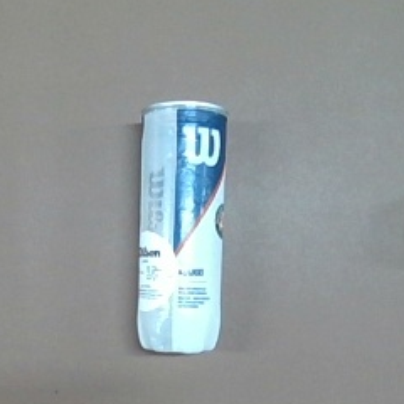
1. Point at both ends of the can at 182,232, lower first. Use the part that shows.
181,352 and 184,101
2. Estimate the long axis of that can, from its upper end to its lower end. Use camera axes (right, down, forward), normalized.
x=-0.01, y=0.99, z=-0.13
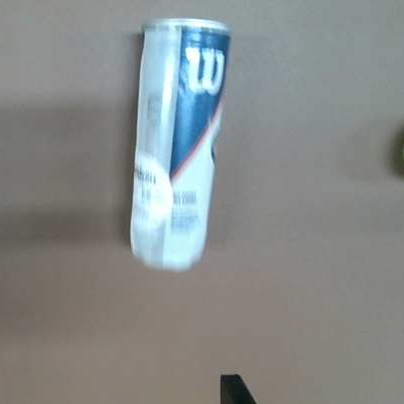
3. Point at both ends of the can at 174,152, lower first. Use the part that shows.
163,269 and 186,18
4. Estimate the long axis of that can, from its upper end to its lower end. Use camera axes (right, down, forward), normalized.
x=-0.11, y=0.96, z=0.24
